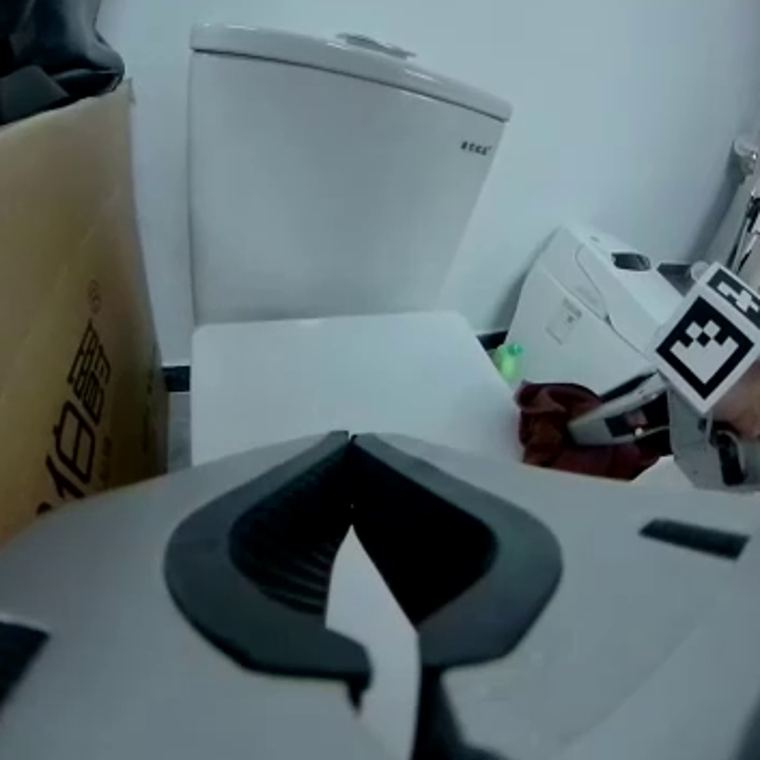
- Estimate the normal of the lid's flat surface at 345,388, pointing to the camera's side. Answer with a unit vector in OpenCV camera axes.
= x=0.32, y=-0.51, z=-0.80
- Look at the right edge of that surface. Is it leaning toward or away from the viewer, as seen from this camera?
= away
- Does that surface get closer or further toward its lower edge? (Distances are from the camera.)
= closer
